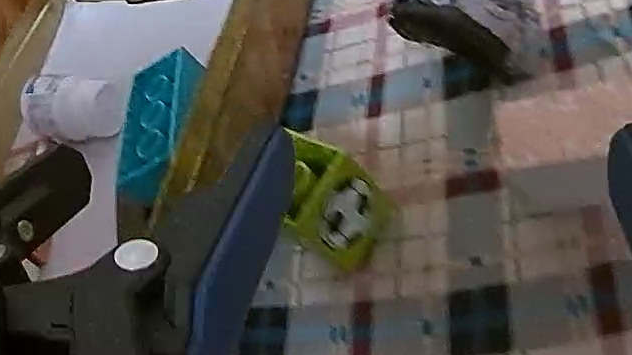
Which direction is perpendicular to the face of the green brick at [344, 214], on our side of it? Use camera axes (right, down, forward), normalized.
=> x=0.69, y=0.27, z=-0.67
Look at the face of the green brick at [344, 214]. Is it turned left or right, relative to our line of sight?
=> right
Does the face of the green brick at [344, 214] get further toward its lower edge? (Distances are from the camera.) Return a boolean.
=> true
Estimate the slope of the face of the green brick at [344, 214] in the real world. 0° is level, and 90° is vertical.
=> 90°
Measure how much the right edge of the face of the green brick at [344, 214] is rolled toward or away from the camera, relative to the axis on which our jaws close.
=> away from the camera by 55°
